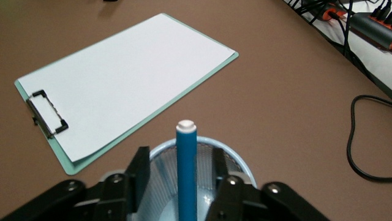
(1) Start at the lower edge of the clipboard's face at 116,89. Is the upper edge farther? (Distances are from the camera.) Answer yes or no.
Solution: yes
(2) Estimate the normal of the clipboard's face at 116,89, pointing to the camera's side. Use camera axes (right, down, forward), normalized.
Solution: x=-0.03, y=-0.63, z=-0.78
